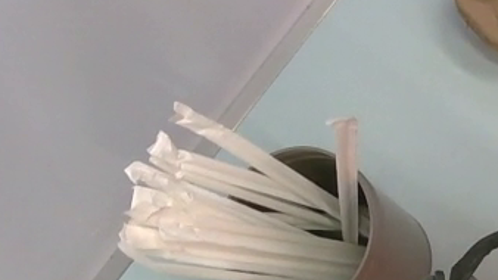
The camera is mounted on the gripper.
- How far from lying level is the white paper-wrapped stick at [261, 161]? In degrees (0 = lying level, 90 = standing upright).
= 59 degrees
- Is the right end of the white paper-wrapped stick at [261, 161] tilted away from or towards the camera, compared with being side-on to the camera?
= away from the camera
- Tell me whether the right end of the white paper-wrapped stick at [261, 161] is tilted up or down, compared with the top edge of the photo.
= down
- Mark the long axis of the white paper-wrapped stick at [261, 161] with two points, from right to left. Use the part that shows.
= [341, 211] and [172, 106]
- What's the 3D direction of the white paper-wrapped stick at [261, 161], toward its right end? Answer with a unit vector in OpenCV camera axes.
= (0.77, 0.51, 0.40)
